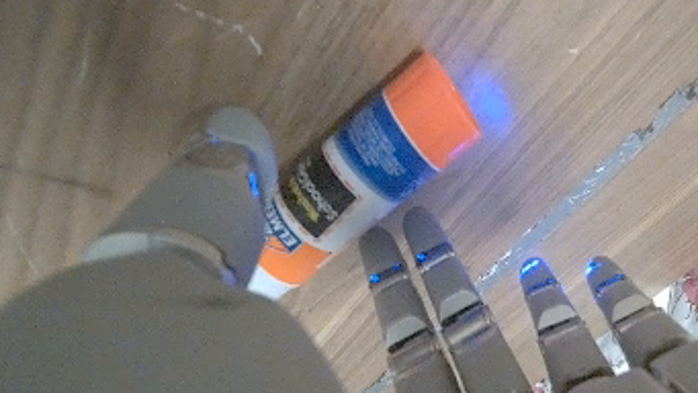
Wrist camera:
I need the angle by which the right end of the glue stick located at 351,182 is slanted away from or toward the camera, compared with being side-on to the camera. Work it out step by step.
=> Ends: right 453,85; left 244,283
Axis, left to right (right, down, forward): [0.70, -0.63, -0.34]
Result: toward by 20°
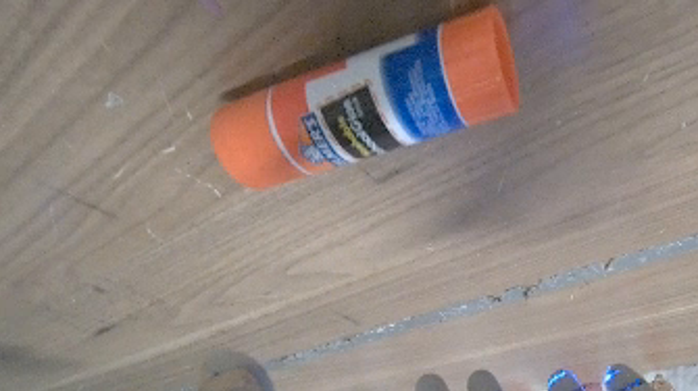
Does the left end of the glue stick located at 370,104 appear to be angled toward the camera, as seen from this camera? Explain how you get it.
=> Ends: left 216,153; right 513,58
Axis, right to left (right, down, forward): [-0.83, 0.25, 0.51]
Result: no
